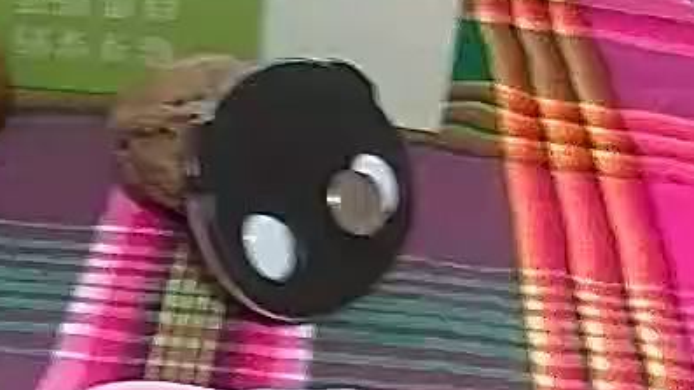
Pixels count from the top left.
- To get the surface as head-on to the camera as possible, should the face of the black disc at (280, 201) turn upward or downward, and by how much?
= Turn it 12 degrees downward
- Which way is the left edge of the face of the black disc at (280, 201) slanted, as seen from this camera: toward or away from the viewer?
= Toward the viewer
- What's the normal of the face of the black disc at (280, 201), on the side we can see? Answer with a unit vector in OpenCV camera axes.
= x=0.65, y=-0.16, z=-0.74
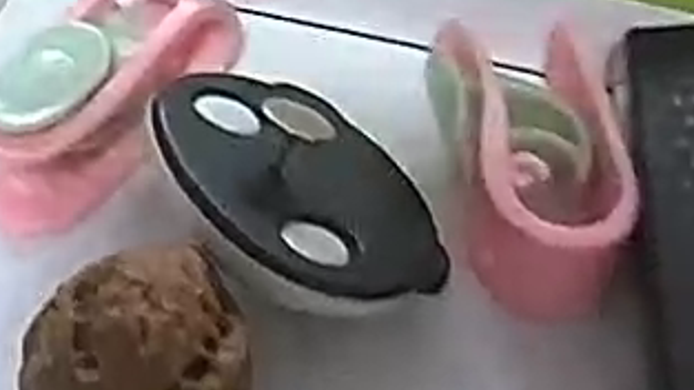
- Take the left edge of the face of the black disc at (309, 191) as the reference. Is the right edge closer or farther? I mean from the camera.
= Farther
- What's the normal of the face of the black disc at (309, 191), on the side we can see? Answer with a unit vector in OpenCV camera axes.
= x=0.42, y=-0.74, z=-0.53
